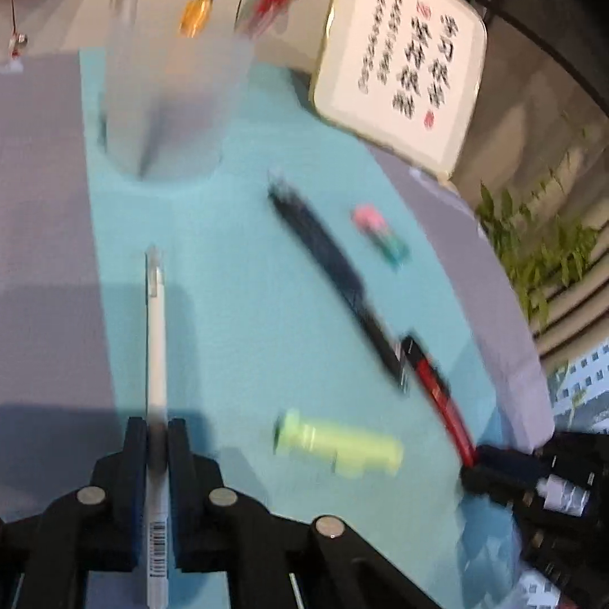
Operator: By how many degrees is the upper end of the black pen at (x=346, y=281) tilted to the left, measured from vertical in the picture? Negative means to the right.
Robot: 33
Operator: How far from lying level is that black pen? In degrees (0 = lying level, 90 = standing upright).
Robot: 1 degree
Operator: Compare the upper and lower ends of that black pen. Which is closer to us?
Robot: lower
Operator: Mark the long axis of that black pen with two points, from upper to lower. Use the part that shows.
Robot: (x=271, y=181) and (x=406, y=390)
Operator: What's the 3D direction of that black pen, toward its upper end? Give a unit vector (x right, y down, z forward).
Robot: (-0.51, -0.83, 0.23)
